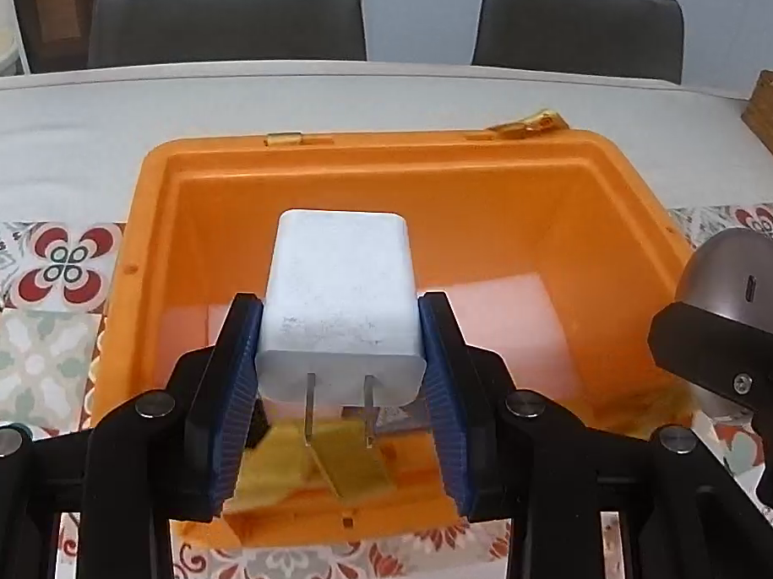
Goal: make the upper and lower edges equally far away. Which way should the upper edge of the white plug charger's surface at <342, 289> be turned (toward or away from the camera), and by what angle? turn it toward the camera by 36 degrees
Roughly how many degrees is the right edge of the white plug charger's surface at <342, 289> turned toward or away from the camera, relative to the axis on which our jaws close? 0 degrees
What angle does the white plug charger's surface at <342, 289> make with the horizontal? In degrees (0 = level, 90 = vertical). 3 degrees
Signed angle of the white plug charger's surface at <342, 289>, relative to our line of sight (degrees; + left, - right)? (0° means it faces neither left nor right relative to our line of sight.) -2
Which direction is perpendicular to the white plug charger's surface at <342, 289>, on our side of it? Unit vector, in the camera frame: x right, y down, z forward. x=0.08, y=-0.59, z=-0.81
